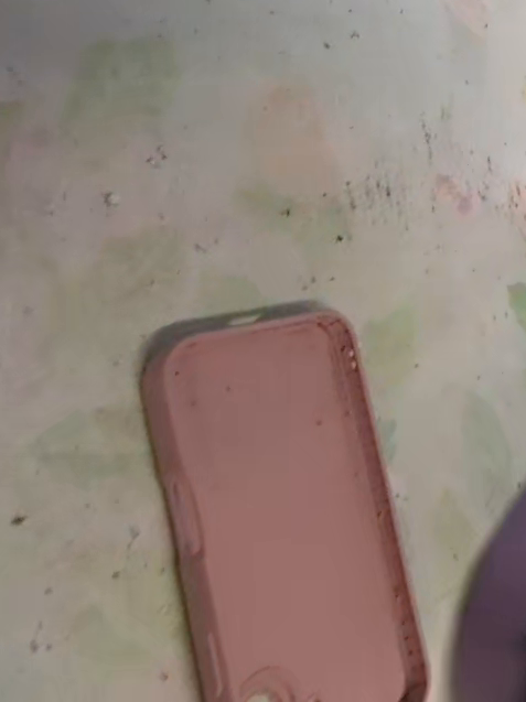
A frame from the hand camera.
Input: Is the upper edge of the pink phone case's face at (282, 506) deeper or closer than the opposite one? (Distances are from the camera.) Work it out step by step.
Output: Normal (right, down, forward): (0.63, -0.23, -0.74)
Result: deeper
